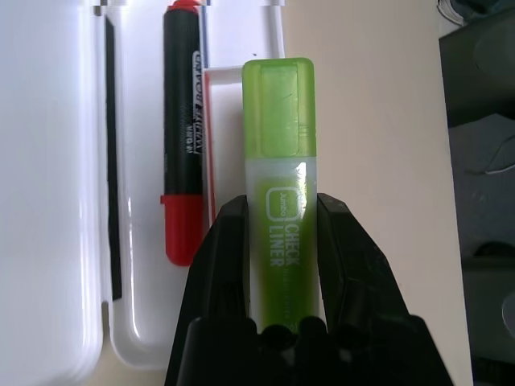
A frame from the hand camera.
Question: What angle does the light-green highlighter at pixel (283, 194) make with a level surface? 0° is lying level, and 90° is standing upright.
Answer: 10 degrees

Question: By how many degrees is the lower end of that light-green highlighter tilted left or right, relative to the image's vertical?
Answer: right by 1 degree

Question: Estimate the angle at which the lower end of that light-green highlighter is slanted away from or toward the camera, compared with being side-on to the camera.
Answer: away from the camera by 6 degrees

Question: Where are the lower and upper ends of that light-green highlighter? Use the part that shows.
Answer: (284, 331) and (281, 58)

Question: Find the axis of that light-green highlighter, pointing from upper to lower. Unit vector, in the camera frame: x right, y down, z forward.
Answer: [0.02, 1.00, 0.07]

